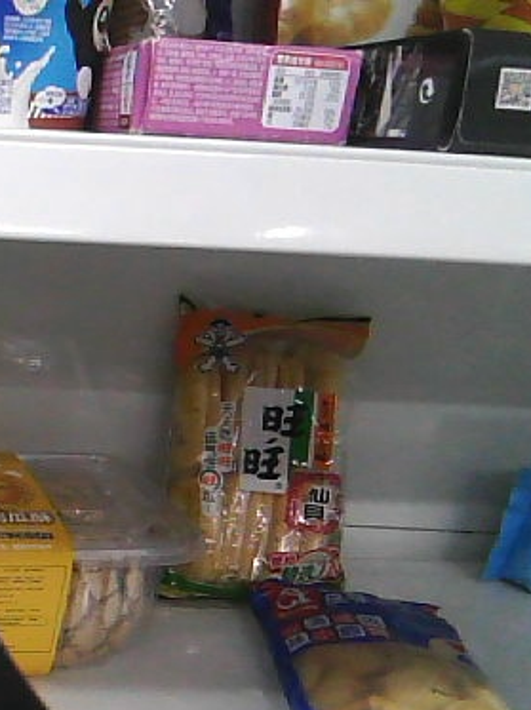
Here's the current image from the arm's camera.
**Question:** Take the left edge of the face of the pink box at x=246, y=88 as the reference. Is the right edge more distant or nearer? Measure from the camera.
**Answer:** More distant

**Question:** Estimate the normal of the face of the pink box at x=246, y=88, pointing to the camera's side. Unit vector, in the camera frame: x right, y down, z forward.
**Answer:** x=0.39, y=0.24, z=-0.89

